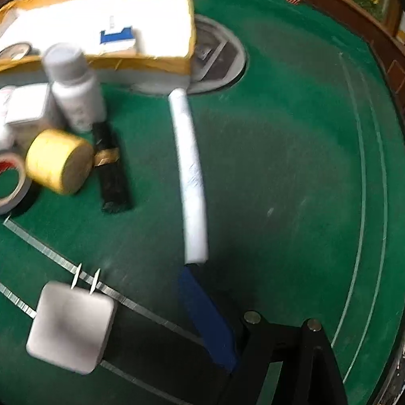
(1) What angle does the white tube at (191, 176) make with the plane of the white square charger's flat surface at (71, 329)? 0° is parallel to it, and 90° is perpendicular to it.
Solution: 2 degrees
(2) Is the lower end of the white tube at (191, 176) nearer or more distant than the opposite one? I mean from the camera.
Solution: nearer
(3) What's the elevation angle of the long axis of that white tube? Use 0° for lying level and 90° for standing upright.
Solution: 1 degree
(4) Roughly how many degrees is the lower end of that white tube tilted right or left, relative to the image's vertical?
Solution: 6 degrees right
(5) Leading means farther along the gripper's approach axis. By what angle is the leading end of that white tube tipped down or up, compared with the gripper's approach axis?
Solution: 54 degrees up
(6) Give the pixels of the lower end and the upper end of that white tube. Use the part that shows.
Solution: (195, 264) and (177, 89)
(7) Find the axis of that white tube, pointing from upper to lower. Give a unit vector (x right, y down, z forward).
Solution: (0.09, 0.94, -0.33)
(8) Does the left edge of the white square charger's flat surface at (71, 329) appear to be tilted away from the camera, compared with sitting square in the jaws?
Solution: yes
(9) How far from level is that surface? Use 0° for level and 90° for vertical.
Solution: 1 degree
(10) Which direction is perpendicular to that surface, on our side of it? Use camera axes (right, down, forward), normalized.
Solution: (0.22, -0.37, -0.90)
